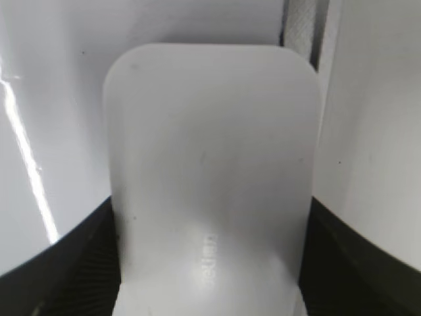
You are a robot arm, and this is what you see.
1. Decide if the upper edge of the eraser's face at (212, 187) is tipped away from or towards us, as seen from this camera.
Towards us.
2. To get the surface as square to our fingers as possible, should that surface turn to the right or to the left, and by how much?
Turn it 3° to the right.
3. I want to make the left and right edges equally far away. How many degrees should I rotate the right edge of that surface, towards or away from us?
Turn it 1° away from us.
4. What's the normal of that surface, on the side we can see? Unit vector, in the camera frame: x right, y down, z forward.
(-0.02, 0.32, -0.95)
